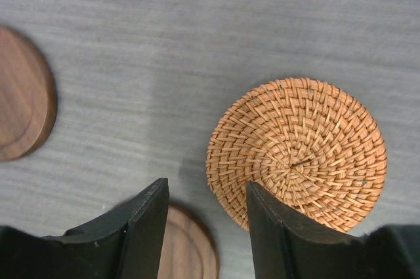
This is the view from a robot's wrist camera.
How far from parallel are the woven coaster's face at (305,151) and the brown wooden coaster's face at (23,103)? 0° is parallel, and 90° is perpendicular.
1°
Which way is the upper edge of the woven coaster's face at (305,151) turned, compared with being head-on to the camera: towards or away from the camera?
towards
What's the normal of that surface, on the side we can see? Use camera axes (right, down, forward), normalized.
[-0.18, 0.12, -0.98]
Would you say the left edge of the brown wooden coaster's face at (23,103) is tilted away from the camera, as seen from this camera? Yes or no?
yes
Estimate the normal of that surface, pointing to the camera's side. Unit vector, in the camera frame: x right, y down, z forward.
[-0.18, 0.10, -0.98]
